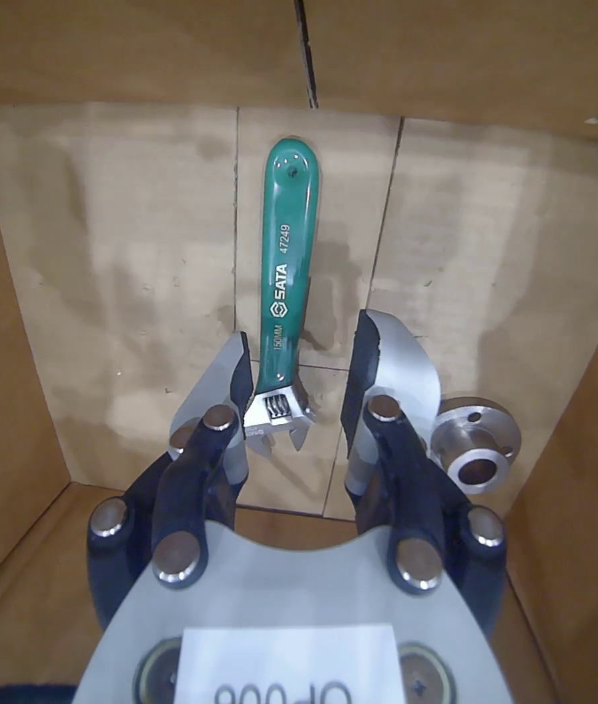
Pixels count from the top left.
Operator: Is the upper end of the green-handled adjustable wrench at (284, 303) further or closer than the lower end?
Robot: closer
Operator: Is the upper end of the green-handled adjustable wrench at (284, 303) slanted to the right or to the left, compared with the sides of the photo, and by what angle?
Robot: 3° to the right
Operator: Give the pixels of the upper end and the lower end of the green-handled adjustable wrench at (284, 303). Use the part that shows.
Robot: (293, 138) and (274, 455)
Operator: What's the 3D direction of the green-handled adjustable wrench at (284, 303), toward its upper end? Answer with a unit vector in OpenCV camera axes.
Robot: [0.08, -0.89, -0.45]
